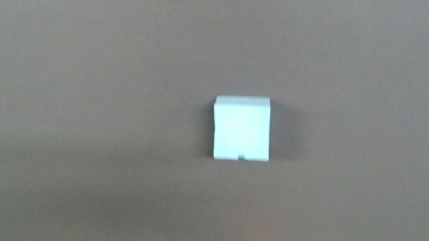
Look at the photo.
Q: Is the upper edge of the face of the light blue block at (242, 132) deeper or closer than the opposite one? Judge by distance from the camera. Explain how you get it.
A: Normal (right, down, forward): (-0.02, 0.16, -0.99)
Result: closer
